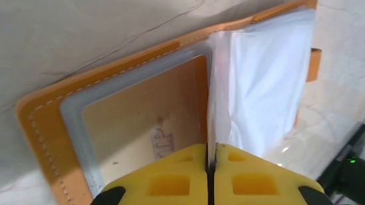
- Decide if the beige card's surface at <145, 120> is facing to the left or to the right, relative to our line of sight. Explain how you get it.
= Normal (right, down, forward): [0.59, 0.37, -0.72]
Result: right
